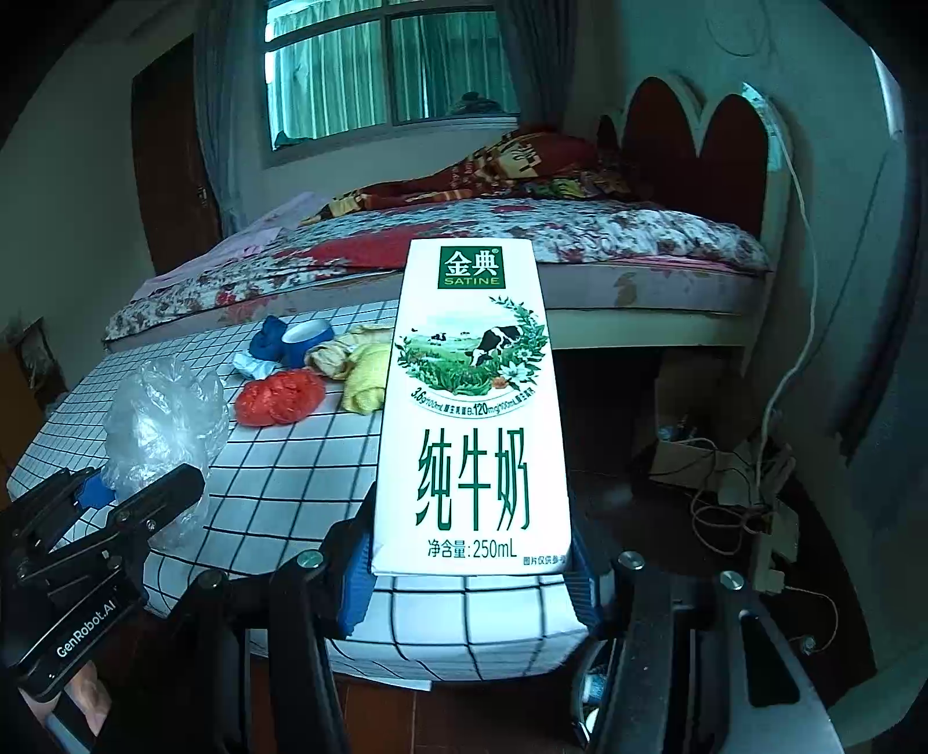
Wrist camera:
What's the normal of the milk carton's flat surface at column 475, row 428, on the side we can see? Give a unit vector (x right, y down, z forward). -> (0.02, -0.53, -0.85)
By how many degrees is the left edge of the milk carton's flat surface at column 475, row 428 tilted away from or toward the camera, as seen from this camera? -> toward by 3 degrees
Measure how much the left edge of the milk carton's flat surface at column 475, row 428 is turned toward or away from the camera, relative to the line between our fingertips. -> toward by 1 degree
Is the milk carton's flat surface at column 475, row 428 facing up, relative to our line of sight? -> yes
